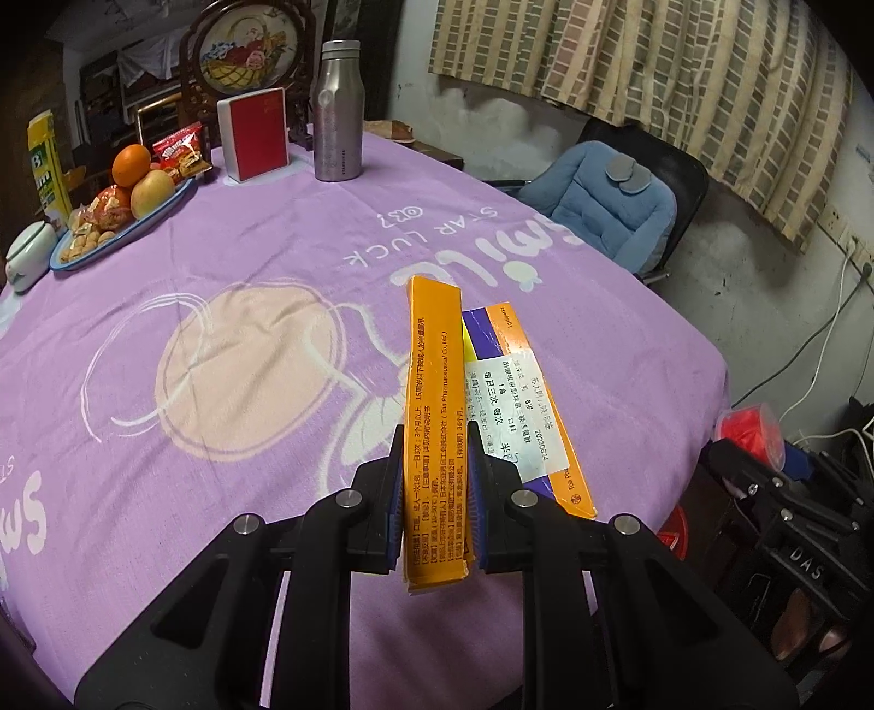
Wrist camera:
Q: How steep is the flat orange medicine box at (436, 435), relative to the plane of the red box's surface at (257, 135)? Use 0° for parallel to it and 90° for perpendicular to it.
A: 43°
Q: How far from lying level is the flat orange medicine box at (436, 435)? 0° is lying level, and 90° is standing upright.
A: 19°
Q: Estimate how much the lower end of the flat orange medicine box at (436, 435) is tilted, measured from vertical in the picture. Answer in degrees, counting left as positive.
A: 0
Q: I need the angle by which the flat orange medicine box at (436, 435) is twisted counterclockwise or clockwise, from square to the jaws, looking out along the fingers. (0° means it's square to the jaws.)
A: 0°
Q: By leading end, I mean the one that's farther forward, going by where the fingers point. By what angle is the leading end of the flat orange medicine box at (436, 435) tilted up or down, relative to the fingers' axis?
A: Up by 54°
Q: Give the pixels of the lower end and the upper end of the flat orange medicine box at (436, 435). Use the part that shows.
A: (437, 592) and (436, 276)
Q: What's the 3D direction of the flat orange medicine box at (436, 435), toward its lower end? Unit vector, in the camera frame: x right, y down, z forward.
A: (0.00, 0.94, -0.34)
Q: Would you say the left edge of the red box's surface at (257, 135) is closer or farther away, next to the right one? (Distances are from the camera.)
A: Closer
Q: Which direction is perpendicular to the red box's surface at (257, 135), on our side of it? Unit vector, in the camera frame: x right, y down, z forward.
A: (0.72, 0.58, -0.39)
